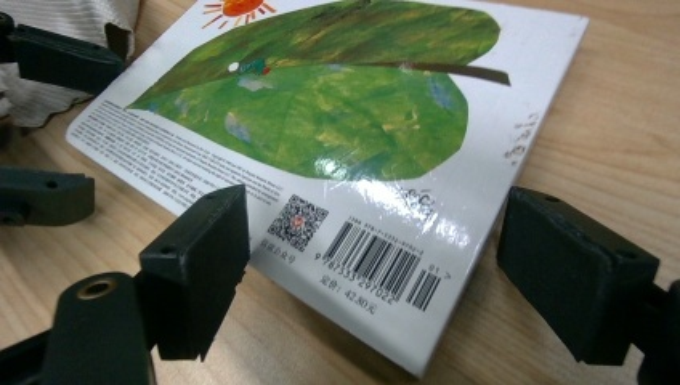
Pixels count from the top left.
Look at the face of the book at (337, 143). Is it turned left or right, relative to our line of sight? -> left
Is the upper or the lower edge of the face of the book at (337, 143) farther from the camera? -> upper
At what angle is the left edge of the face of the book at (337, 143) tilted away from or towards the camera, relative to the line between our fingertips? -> away by 14 degrees
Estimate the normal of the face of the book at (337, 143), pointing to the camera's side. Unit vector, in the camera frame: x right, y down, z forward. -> (-0.23, -0.46, -0.86)
